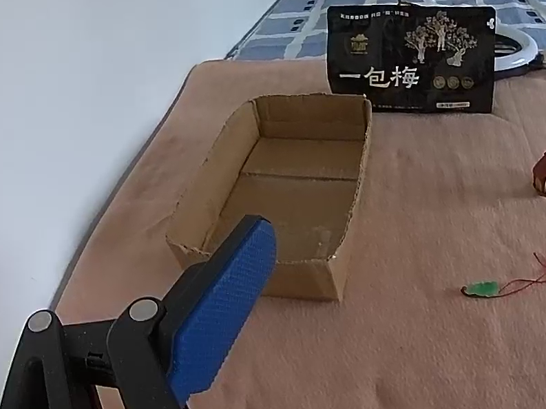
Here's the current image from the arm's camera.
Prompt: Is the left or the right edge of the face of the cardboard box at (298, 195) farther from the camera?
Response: Left

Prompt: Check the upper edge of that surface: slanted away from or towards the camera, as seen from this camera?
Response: Away

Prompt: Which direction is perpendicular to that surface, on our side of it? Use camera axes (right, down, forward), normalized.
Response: x=-0.23, y=-0.72, z=-0.66

